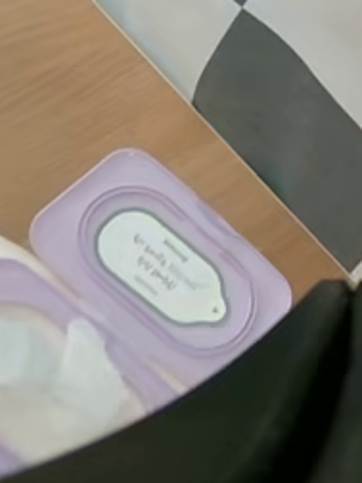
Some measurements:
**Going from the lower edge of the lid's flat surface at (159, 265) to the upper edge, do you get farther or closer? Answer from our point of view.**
farther

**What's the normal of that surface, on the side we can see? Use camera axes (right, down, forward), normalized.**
(0.31, -0.33, -0.89)

